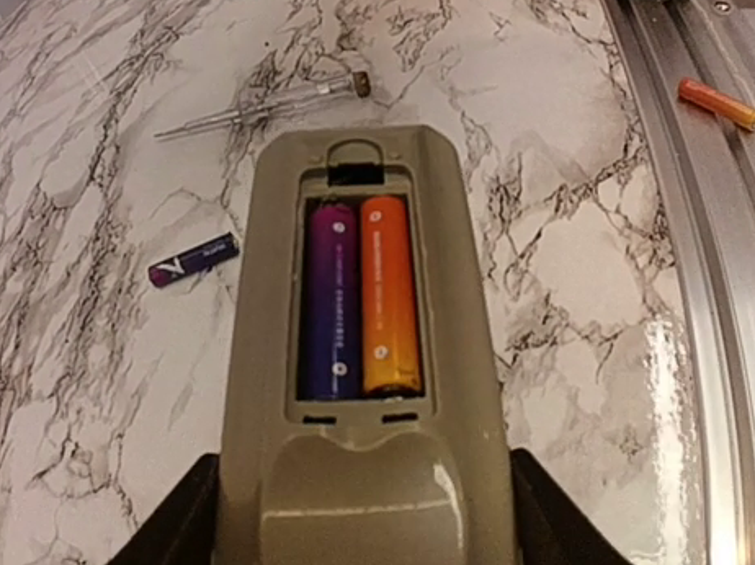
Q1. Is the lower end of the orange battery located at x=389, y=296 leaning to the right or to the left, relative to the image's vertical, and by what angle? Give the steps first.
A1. Ends: lower x=392, y=395; upper x=385, y=197
Result: right by 2 deg

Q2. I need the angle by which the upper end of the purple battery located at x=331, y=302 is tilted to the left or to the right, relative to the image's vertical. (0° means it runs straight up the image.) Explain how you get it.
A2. Ends: upper x=333, y=205; lower x=329, y=399
Result: right by 1 deg

